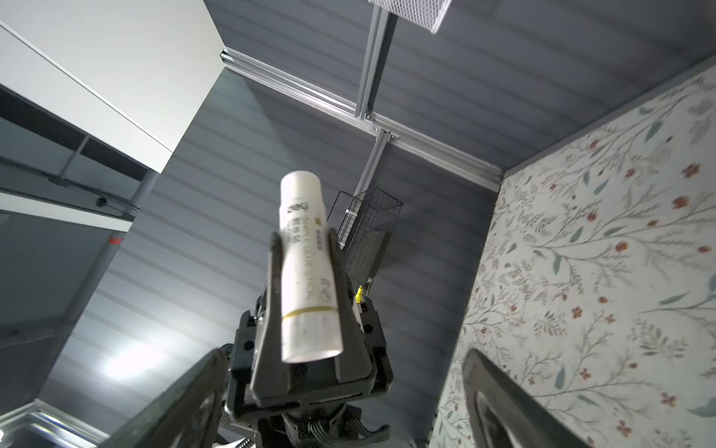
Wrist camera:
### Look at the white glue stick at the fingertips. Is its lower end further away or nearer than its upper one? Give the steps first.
Ends: lower [314, 360]; upper [299, 171]
Axis, upper to lower (right, down, forward): [0.18, 0.85, -0.50]
Result: nearer

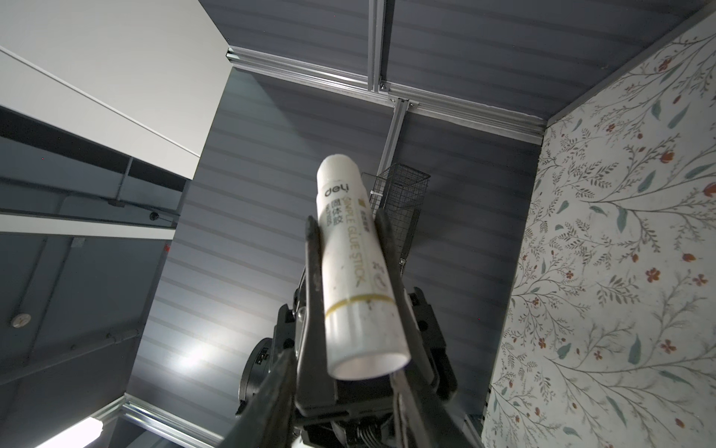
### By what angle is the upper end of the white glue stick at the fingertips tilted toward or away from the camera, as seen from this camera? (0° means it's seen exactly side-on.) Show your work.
Ends: upper [335, 154]; lower [369, 378]
Axis, lower to upper (right, down, forward): [-0.16, -0.77, 0.61]
Result: 36° away

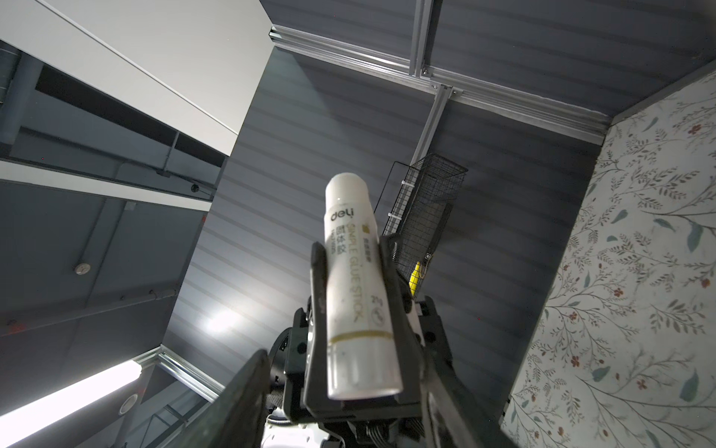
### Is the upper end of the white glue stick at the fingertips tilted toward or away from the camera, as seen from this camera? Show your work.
Ends: upper [348, 172]; lower [362, 398]
Axis, lower to upper (right, down, forward): [-0.07, -0.84, 0.54]
Result: away

